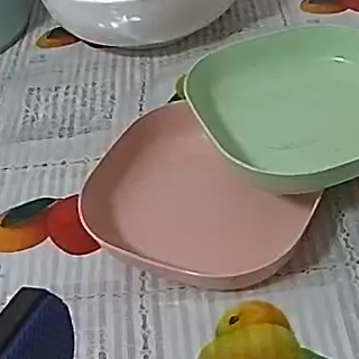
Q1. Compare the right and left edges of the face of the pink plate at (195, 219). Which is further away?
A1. the left edge

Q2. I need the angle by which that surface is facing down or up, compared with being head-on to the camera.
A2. 40° up

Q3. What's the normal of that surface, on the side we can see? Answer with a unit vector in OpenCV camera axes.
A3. [-0.22, -0.67, -0.71]

